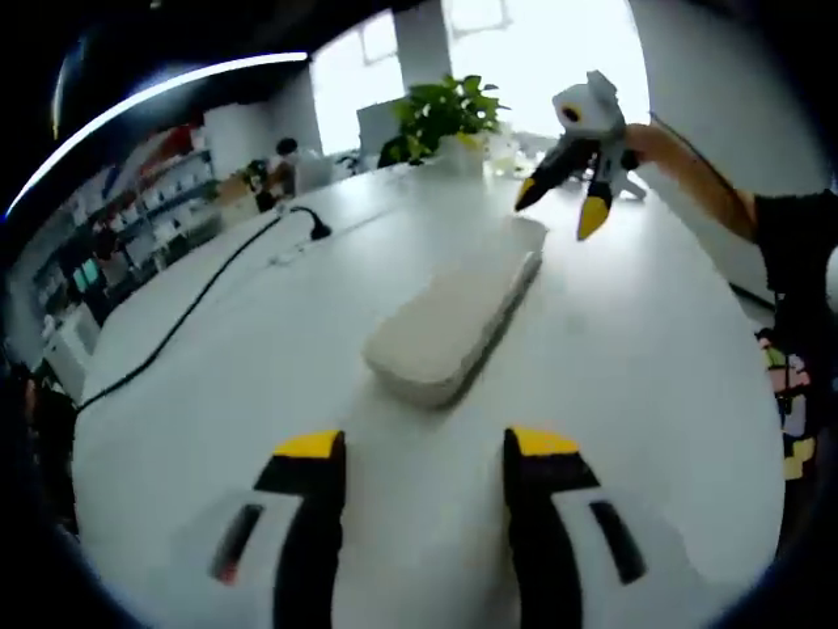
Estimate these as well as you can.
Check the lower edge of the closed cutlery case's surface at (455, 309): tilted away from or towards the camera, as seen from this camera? Towards.
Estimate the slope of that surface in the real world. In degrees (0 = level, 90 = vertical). 3°.
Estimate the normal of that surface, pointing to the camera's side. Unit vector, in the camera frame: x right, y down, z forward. x=-0.09, y=-0.78, z=-0.62
